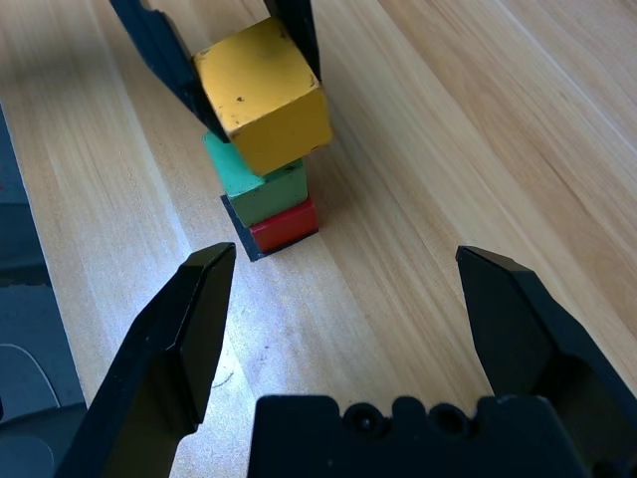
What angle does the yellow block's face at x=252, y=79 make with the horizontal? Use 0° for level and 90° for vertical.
5°

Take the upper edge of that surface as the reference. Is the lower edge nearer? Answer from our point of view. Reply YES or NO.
YES

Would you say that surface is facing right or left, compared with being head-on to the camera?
Left

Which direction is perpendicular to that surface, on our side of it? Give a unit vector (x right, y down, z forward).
x=-0.11, y=-0.31, z=-0.94

